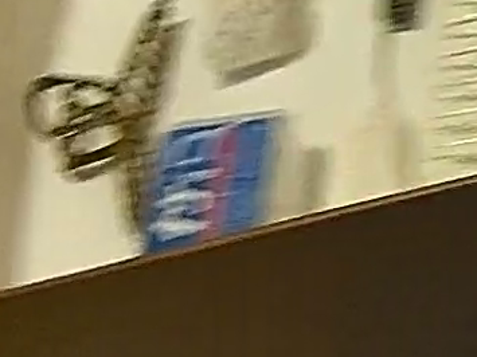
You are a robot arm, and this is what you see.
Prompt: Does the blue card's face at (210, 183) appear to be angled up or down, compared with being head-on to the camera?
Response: Up.

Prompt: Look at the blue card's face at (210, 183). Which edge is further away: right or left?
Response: Left.

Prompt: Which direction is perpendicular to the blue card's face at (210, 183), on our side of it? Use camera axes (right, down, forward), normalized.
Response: (-0.44, -0.53, -0.72)

